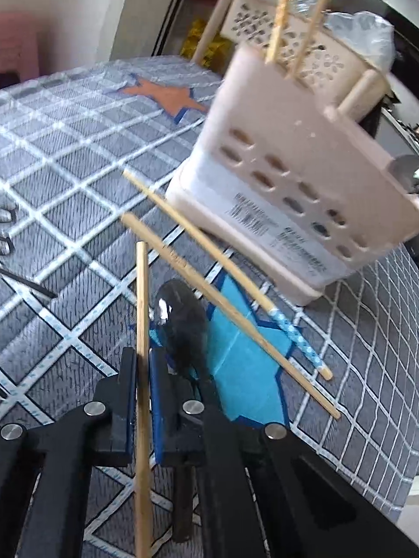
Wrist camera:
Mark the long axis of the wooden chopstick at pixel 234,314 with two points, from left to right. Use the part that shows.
121,215 and 337,419

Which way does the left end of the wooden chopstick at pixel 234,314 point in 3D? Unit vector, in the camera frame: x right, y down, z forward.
x=-0.74, y=-0.67, z=-0.06

